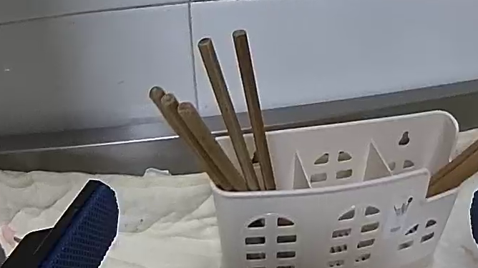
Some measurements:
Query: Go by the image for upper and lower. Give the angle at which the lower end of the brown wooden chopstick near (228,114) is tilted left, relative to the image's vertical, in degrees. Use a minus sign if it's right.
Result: -18
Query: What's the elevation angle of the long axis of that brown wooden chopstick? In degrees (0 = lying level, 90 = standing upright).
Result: 77 deg
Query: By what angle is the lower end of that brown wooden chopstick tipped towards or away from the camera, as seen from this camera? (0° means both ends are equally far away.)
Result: Away by 37 deg
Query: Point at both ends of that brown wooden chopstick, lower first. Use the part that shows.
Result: (255,190) and (204,38)
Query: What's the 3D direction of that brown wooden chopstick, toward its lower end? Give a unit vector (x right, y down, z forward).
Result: [0.24, 0.74, 0.62]
